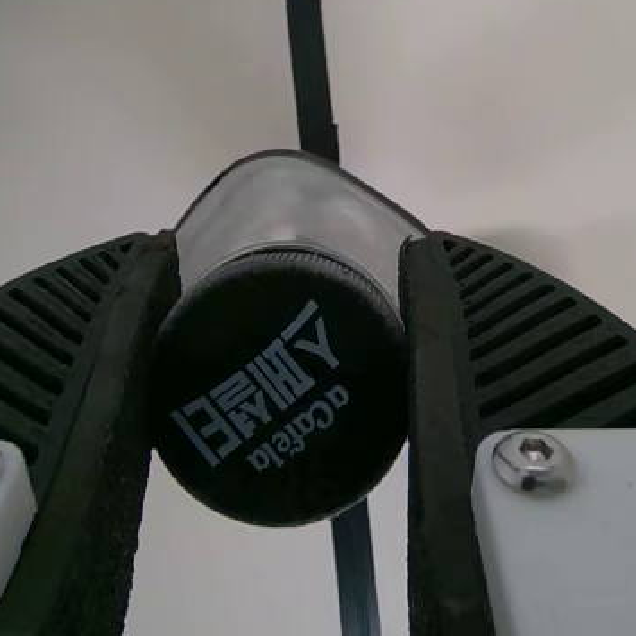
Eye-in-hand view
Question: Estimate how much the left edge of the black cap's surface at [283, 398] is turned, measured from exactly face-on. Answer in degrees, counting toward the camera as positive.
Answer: -4

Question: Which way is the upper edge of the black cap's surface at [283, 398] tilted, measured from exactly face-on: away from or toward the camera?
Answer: Toward.

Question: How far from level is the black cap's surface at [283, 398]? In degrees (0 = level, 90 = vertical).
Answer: 14 degrees.

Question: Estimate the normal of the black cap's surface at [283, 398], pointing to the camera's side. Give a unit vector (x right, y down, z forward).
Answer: (-0.01, 0.28, -0.96)

